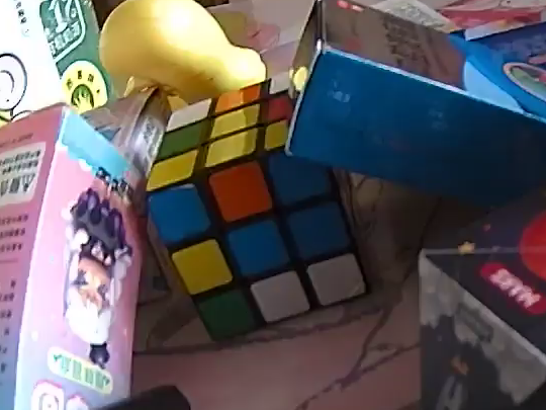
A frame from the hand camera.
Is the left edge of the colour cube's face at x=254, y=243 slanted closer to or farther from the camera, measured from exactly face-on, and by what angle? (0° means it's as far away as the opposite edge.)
Farther from the camera by 5°.

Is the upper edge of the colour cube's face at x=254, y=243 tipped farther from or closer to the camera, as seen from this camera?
Closer to the camera.

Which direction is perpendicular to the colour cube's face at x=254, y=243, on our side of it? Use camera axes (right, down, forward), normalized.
[-0.06, 0.50, -0.87]

